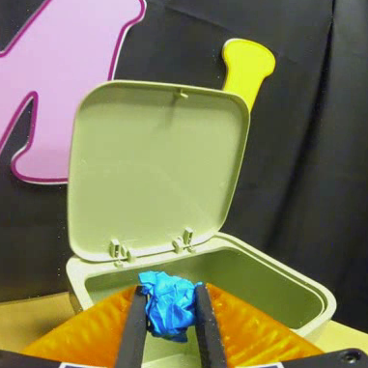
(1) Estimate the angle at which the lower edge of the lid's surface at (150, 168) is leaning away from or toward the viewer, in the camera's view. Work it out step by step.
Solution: Normal (right, down, forward): (0.58, 0.33, -0.74)
Result: Away from the viewer by 20 degrees
